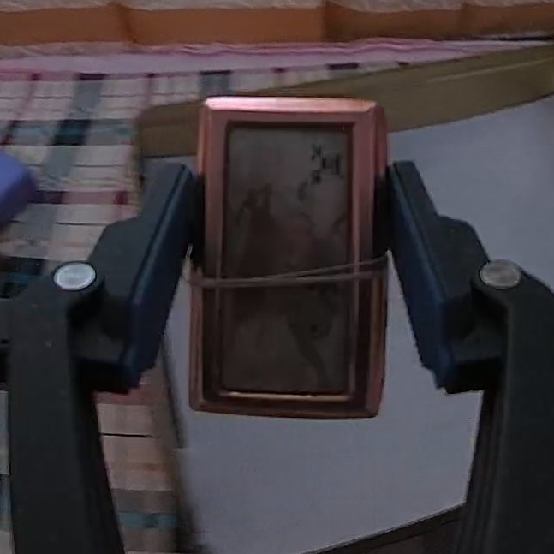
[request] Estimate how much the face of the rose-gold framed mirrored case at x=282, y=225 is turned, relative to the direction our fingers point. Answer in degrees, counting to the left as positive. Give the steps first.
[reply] Normal (right, down, forward): (-0.03, 0.14, -0.99)
Fingers: (0.01, -0.65, 0.76)
Result: 2
